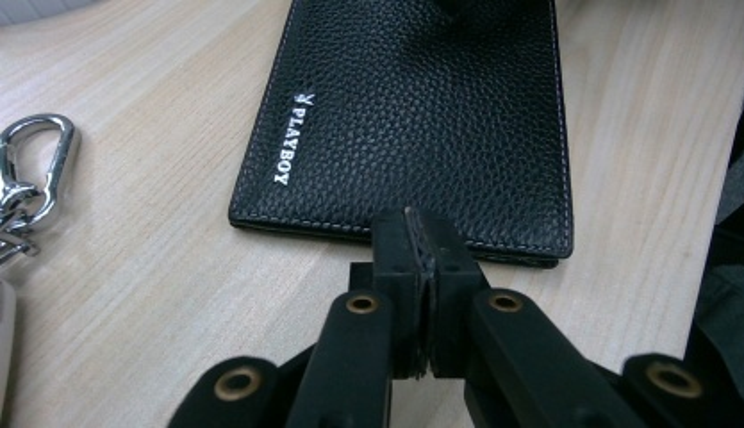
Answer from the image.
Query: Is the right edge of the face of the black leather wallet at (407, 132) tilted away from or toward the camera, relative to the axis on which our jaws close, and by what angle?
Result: 1 deg away
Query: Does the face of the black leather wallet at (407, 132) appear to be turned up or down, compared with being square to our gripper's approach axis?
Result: Up
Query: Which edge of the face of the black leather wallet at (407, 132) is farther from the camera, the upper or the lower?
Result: Upper
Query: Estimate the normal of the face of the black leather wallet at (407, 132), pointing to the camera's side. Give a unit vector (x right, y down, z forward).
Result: [0.00, -0.43, -0.90]
